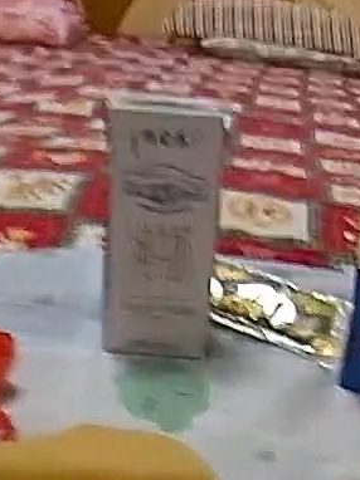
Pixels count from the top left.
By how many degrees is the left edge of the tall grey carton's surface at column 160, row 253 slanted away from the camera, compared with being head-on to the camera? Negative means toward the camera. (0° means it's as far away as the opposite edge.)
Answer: -2
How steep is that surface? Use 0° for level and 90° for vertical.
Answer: 89°.
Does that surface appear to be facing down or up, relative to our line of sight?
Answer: Down.
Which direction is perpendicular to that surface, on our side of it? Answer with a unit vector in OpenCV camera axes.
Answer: x=0.06, y=0.31, z=-0.95
